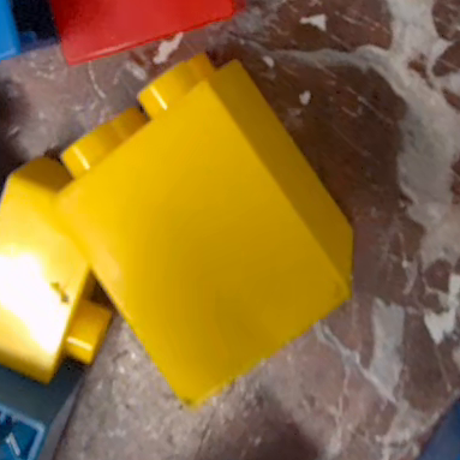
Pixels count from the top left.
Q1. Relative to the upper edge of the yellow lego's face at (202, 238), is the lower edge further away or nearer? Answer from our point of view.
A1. further away

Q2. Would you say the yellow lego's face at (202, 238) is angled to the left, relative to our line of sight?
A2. yep

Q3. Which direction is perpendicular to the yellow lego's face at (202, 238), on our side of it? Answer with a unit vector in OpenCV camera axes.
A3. x=-0.16, y=0.27, z=-0.95

